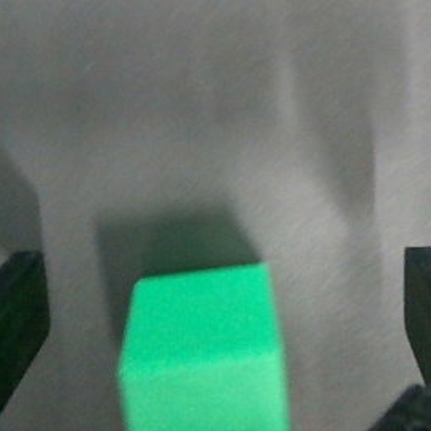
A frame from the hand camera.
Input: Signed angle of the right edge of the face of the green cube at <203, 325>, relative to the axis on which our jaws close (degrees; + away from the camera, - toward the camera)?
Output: -2
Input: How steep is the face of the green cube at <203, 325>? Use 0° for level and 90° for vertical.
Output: 87°
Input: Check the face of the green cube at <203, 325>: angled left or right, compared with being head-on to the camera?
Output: left
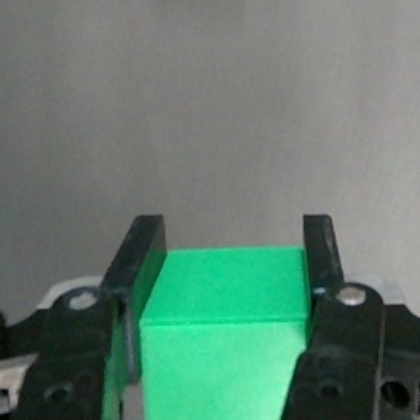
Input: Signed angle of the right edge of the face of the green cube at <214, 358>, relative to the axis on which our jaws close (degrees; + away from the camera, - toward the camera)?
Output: 0
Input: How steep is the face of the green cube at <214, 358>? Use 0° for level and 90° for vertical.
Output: 10°
